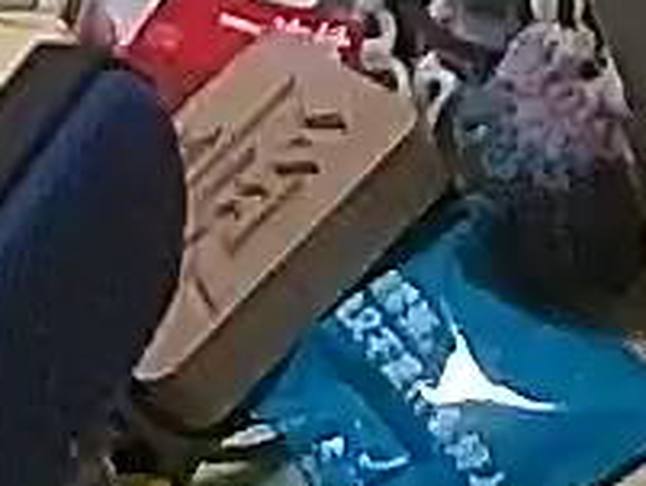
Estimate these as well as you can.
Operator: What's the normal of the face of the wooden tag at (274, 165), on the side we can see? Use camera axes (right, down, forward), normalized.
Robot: x=-0.54, y=-0.60, z=-0.59
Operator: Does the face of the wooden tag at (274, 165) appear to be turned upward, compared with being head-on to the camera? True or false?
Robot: true
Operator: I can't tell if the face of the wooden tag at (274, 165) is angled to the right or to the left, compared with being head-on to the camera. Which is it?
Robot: left
